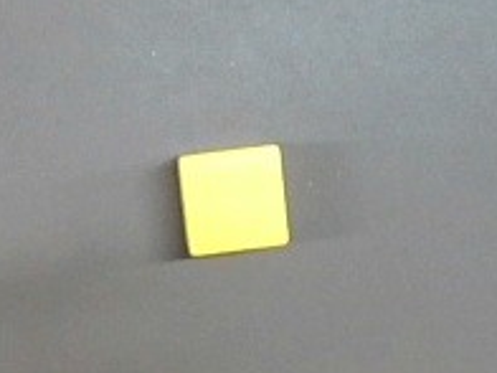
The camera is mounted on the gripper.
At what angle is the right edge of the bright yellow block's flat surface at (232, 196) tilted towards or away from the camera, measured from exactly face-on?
4° away
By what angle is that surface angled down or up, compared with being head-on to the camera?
1° down
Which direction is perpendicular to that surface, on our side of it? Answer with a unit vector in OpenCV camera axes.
(0.08, 0.00, -1.00)
